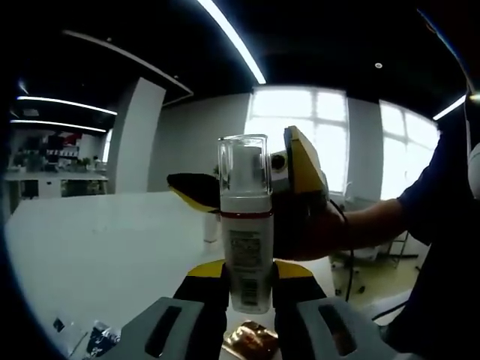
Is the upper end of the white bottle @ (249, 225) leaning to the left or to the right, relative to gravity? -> Left.
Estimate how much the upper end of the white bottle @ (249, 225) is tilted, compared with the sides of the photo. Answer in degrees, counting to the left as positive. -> 2
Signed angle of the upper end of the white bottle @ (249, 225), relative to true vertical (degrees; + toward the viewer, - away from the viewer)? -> 2
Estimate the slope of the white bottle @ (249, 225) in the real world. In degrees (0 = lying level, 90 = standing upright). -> 80 degrees.
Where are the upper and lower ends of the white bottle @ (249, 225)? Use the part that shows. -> (245, 135) and (252, 313)
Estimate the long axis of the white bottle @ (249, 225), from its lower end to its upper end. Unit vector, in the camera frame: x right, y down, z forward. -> (-0.04, -1.00, -0.04)
